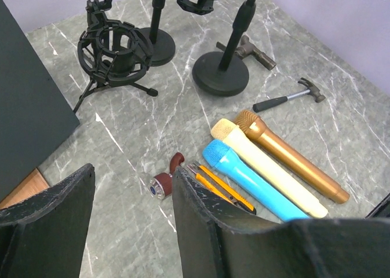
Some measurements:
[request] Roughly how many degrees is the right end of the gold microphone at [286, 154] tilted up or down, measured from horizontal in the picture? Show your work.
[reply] Ends: right [345, 201]; left [237, 115]
Result: Down by 38°.
